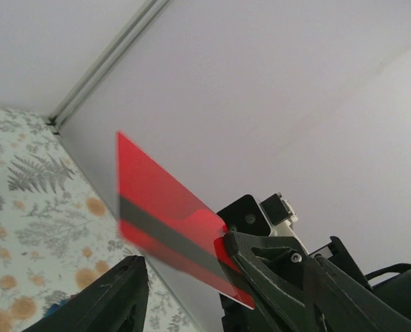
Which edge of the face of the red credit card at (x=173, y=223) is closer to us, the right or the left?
Left
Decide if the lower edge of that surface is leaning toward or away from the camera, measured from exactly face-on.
Toward
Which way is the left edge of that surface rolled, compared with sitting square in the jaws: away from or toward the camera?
Toward
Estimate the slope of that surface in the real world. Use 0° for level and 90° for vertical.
10°
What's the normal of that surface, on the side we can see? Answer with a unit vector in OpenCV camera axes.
x=0.82, y=-0.52, z=-0.23
